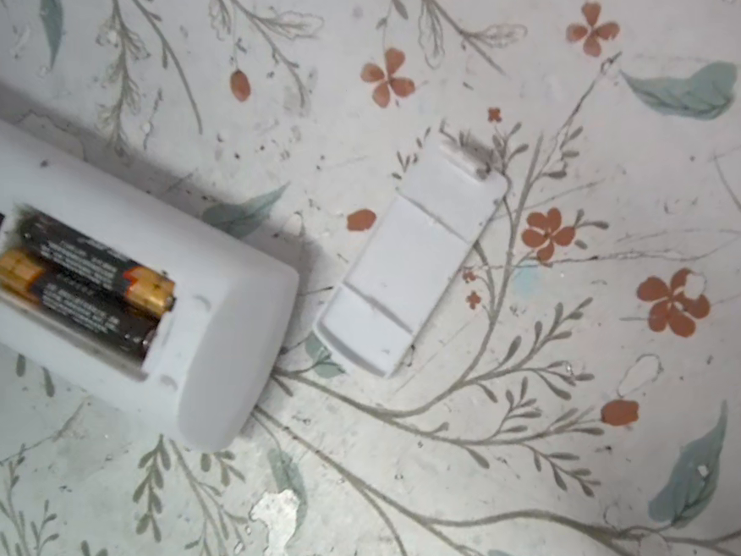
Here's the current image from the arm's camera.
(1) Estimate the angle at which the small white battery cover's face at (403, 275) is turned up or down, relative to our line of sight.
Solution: 4° up
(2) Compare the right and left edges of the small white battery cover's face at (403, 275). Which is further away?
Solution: left
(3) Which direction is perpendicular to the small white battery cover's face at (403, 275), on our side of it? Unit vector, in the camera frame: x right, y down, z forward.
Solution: (-0.35, -0.06, -0.93)
